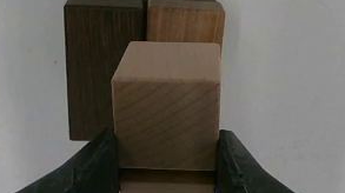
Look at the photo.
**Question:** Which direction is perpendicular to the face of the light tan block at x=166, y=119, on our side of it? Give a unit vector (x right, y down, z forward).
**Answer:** [-0.07, 0.46, -0.88]

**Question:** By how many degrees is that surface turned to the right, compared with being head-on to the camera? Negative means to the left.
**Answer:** -5

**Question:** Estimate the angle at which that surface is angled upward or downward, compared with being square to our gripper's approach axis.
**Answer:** up by 25 degrees

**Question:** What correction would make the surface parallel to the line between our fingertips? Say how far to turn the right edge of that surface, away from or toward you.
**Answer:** turn it away from me by 2 degrees

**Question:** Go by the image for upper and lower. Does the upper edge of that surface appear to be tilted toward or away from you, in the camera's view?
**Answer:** toward

